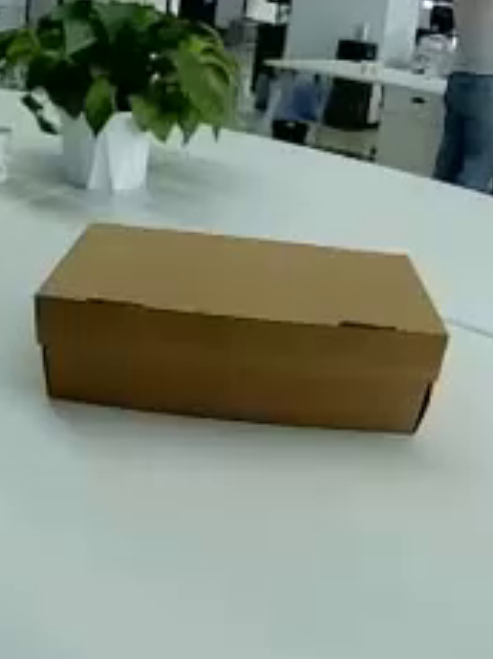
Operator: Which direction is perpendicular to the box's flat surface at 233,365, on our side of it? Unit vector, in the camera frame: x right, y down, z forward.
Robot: [-0.04, 0.51, -0.86]
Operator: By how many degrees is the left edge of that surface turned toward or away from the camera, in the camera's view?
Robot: away by 4°
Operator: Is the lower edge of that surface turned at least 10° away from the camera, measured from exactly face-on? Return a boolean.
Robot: true
